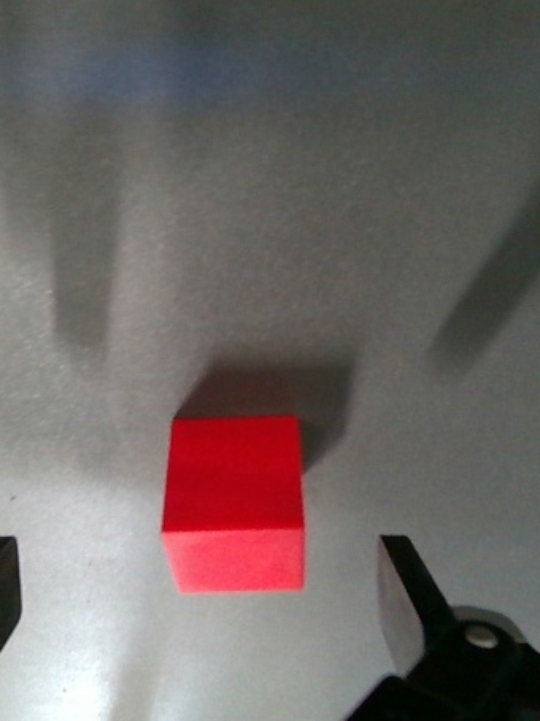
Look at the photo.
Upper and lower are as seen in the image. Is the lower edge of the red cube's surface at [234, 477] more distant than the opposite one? no
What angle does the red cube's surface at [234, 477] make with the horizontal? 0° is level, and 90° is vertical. 89 deg
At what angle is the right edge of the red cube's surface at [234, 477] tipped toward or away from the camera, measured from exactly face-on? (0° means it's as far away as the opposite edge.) 5 deg toward
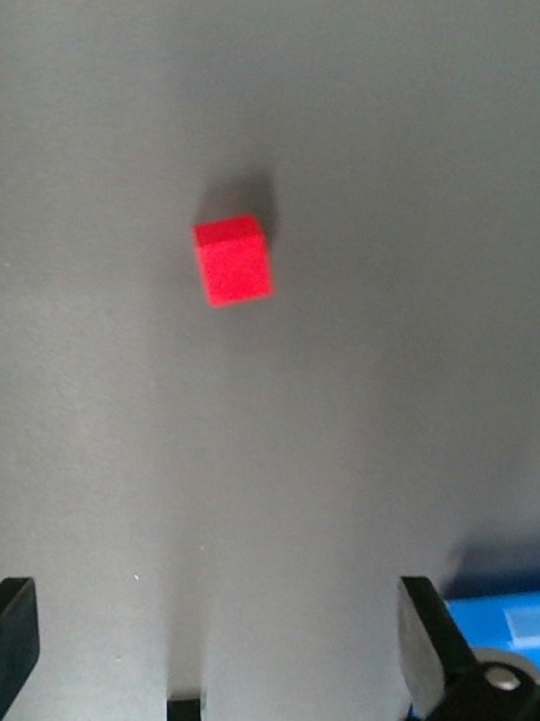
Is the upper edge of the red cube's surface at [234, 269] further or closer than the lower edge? closer
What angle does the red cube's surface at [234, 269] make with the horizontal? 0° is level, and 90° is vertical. 8 deg
